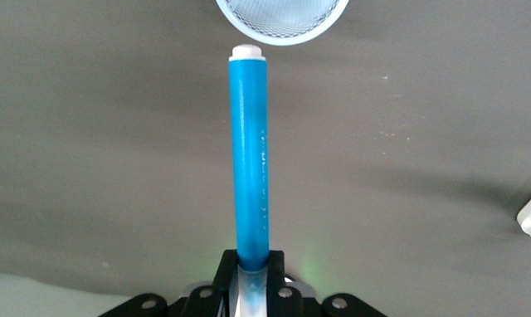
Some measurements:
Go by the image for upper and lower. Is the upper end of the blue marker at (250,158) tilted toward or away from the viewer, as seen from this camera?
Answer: toward
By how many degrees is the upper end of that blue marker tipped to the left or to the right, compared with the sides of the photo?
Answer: left by 3°
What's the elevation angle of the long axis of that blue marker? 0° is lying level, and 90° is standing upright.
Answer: 28°
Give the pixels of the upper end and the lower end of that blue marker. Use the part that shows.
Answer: (245,45) and (255,271)
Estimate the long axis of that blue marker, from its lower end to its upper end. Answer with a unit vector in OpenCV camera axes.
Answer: (-0.03, -0.97, -0.22)
